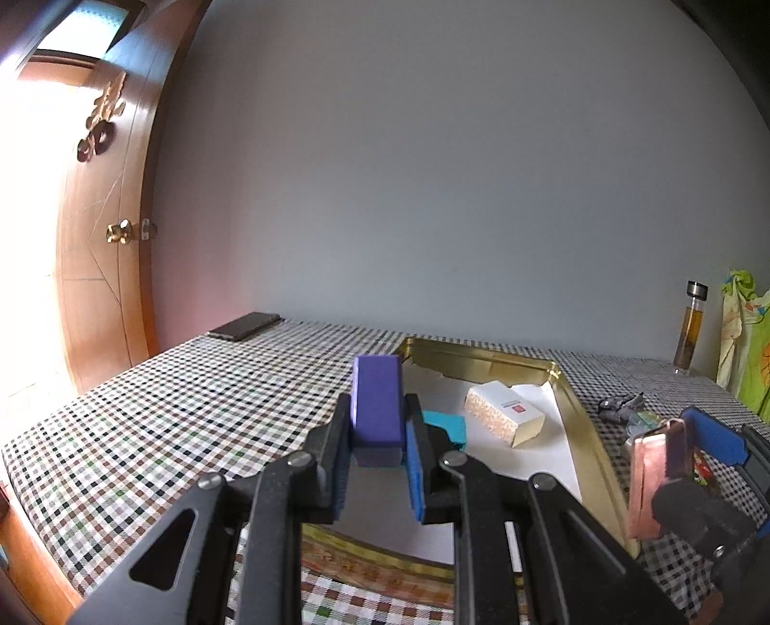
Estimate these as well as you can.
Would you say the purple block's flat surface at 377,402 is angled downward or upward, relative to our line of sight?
up
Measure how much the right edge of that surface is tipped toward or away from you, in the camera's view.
toward by 3 deg
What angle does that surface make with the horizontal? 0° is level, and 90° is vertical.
38 deg
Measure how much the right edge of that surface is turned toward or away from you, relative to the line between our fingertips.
toward by 4 deg
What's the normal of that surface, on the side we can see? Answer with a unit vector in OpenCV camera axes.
x=-0.03, y=-0.63, z=-0.78
